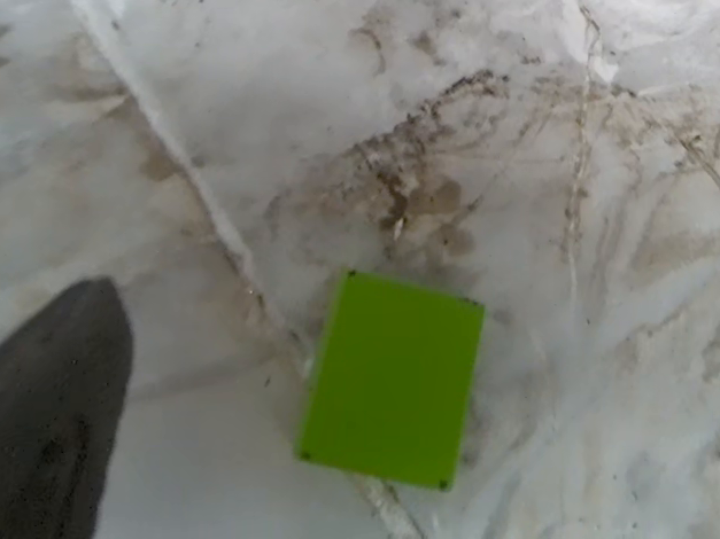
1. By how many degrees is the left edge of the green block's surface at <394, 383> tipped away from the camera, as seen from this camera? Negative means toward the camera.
-7
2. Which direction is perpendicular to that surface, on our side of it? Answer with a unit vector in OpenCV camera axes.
(0.07, -0.05, -1.00)
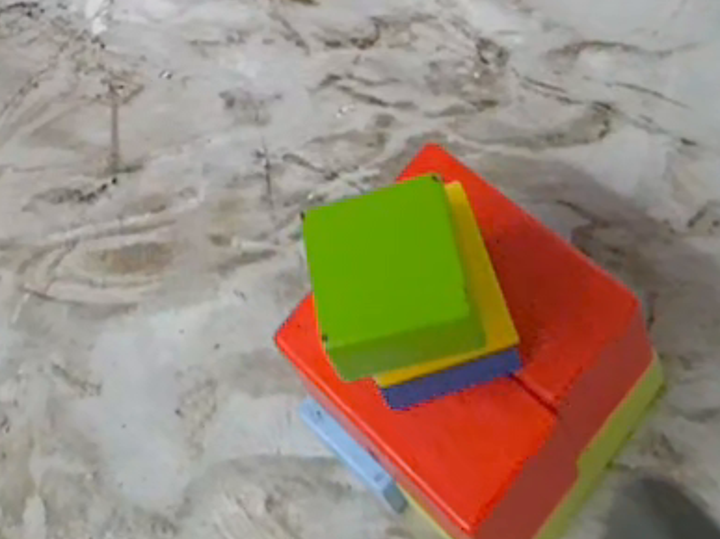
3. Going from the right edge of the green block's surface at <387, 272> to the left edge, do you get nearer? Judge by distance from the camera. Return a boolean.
false
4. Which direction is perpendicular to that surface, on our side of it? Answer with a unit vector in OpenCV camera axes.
(-0.25, -0.45, -0.86)
